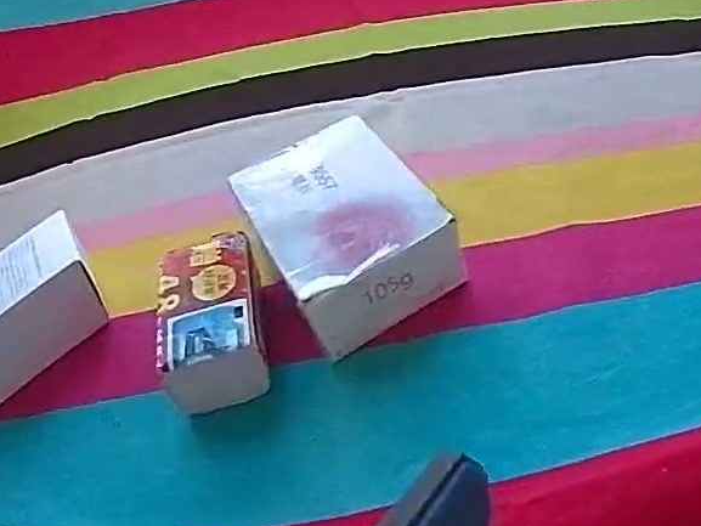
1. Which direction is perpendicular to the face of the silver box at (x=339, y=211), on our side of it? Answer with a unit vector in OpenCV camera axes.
[-0.21, -0.69, -0.70]
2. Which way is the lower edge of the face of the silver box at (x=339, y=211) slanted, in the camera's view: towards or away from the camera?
Towards the camera
